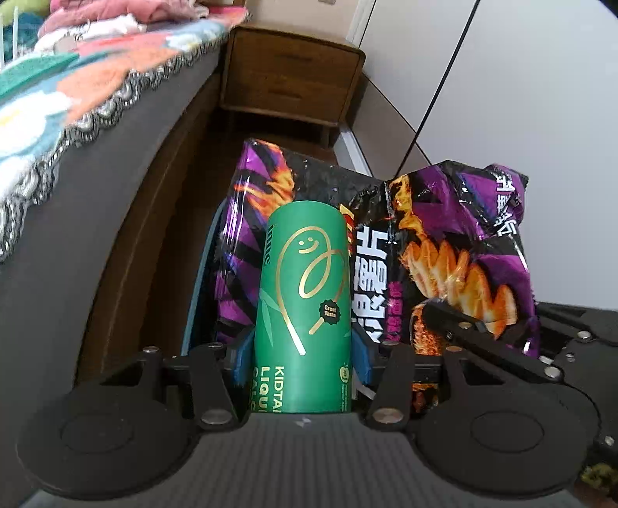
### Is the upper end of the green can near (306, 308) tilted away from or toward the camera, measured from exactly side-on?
Away from the camera

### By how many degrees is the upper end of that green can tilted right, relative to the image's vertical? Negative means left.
2

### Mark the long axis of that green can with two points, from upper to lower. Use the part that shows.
(310, 201) and (302, 414)

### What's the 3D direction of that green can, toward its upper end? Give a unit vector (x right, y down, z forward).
(0.03, -0.87, 0.49)

